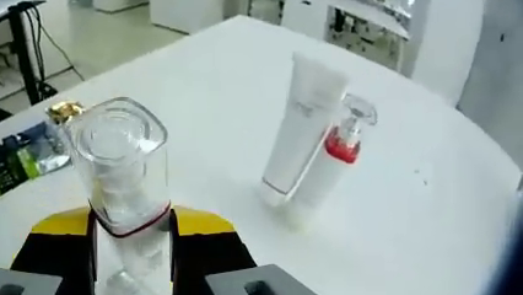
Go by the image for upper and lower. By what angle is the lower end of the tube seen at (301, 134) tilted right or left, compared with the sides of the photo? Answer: 24° left.
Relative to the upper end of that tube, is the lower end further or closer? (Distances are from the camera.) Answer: Further.
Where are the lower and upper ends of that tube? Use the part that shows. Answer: (266, 202) and (327, 63)
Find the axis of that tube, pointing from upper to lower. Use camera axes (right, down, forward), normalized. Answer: (-0.29, 0.74, 0.60)
